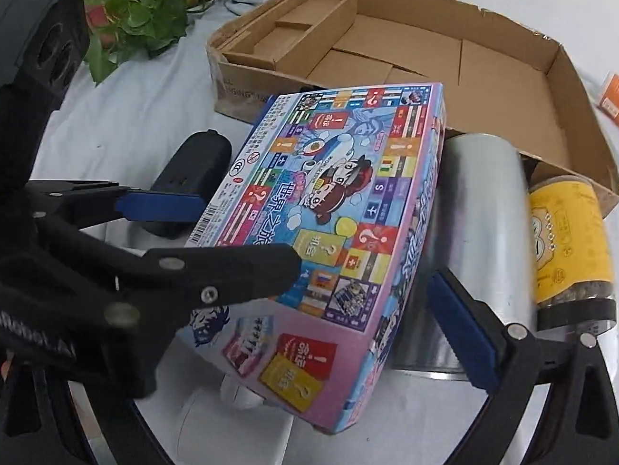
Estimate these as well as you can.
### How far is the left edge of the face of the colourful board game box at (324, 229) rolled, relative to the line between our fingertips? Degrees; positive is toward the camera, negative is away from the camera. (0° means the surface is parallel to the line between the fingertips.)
-21

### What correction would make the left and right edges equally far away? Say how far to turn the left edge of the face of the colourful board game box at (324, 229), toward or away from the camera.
Turn it toward the camera by 21°

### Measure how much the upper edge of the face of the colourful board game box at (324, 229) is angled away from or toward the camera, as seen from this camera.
Away by 30°

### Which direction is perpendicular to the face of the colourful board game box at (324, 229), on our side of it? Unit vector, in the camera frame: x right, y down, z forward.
x=-0.35, y=-0.47, z=-0.81

